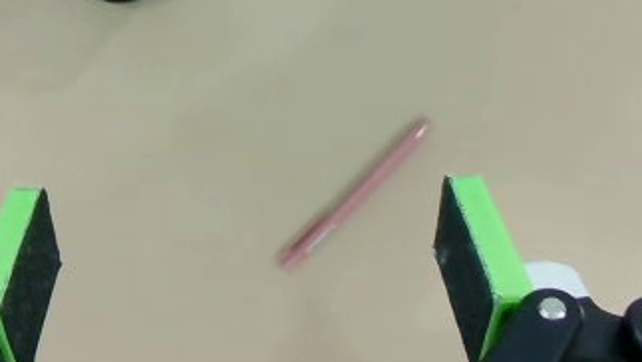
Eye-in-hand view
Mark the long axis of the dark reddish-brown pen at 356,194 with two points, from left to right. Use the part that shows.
282,266 and 429,121

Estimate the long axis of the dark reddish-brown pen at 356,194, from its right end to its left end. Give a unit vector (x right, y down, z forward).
x=-0.71, y=0.69, z=-0.11

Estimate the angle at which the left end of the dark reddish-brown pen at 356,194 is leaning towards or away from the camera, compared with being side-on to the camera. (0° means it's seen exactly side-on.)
8° towards

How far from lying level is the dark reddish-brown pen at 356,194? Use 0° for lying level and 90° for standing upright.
0°

